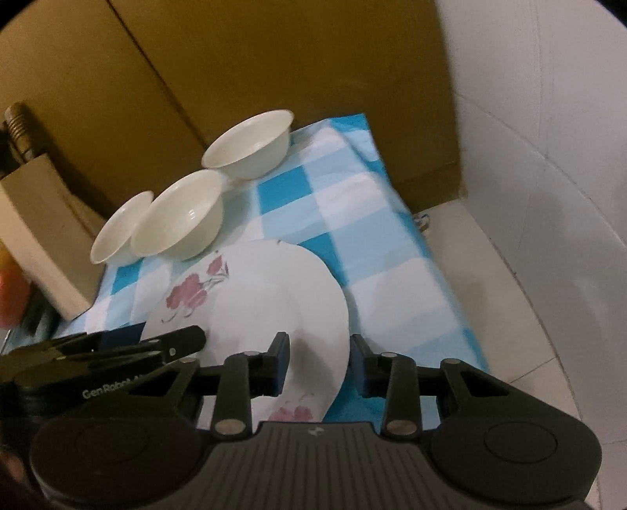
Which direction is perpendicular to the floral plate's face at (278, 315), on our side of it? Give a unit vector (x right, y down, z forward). [-0.40, -0.52, -0.76]
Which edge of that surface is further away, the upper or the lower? Upper
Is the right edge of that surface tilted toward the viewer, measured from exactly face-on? Yes
